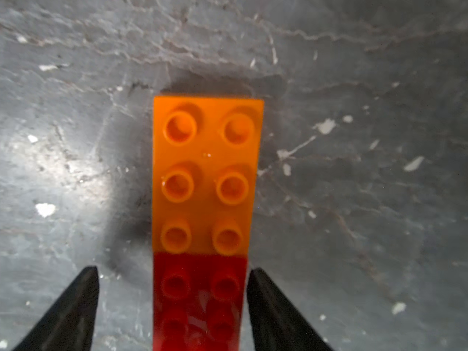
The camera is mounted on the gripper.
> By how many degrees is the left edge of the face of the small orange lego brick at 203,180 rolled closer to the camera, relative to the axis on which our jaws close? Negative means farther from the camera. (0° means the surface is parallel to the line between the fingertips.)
-1
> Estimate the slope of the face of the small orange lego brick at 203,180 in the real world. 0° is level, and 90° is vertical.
2°
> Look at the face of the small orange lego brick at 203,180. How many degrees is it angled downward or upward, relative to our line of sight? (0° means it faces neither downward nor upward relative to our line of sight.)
21° downward
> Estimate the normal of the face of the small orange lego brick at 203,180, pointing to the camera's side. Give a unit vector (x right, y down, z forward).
[0.18, 0.34, -0.92]
